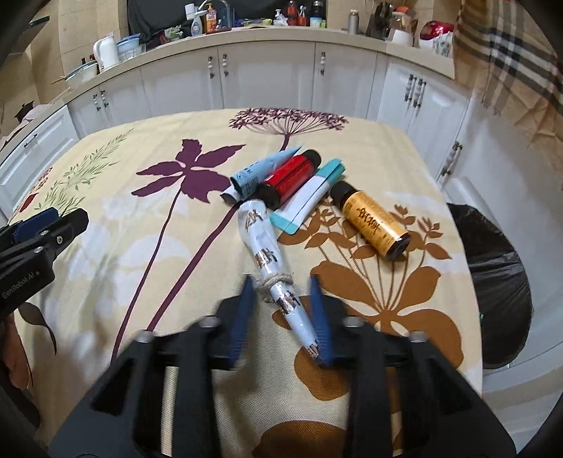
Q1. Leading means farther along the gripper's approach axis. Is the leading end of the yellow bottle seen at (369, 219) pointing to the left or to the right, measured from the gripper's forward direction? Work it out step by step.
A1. Ends: left (333, 185); right (403, 254)
Axis, right to left (right, down, forward): (-0.43, -0.64, 0.63)
Fingers: (0.00, -0.26, 0.96)
Result: left

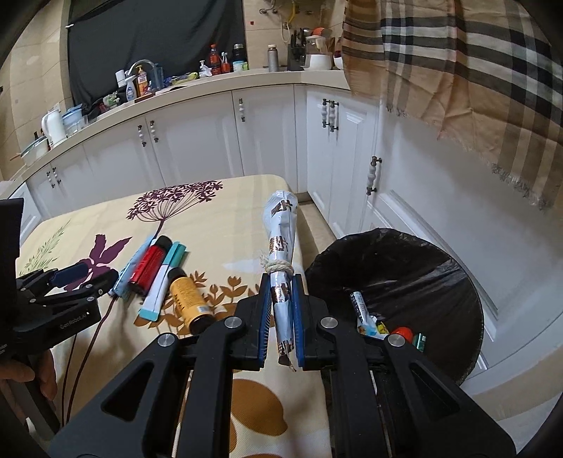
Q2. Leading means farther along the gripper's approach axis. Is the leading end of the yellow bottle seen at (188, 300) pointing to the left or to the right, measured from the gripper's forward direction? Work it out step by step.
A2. Ends: upper (172, 268); lower (206, 330)
Axis, lower to upper (right, down, forward): (-0.63, -0.41, 0.66)
Fingers: (0.00, -0.26, 0.96)
Result: left

